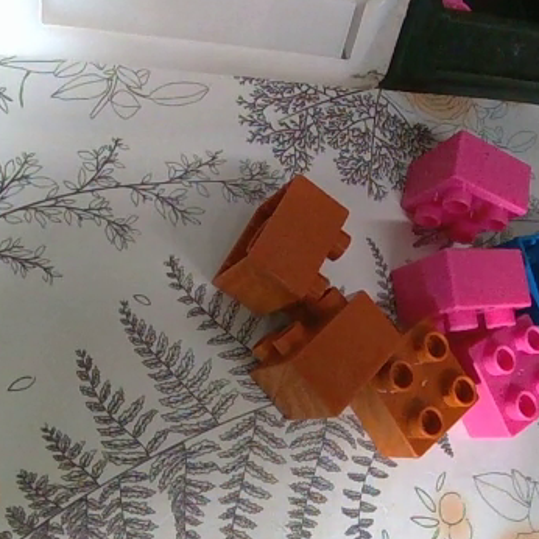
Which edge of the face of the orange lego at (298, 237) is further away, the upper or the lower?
Upper
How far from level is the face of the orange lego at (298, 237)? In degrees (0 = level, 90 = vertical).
1 deg
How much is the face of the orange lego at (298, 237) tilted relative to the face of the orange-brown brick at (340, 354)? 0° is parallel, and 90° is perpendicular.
2 deg
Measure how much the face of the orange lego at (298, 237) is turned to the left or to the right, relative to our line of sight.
26 deg right
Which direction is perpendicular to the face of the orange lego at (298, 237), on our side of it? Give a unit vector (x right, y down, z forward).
x=0.37, y=-0.24, z=-0.90
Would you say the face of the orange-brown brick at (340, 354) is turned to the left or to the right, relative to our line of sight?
Right
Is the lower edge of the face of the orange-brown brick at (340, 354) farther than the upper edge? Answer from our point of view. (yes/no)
No
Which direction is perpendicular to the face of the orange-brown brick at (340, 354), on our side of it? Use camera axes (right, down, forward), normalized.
x=0.35, y=-0.25, z=-0.90
